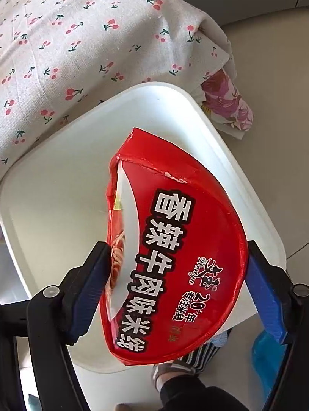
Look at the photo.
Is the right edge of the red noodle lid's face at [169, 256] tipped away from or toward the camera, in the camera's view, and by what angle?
0 degrees.

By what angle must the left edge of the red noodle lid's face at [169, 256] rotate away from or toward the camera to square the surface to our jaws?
Turn it 2 degrees away from the camera.

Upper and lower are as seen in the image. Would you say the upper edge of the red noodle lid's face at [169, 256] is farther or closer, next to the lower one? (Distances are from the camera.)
Closer.

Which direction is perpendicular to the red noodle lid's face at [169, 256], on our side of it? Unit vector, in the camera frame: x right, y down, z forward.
[-0.06, 0.19, -0.98]

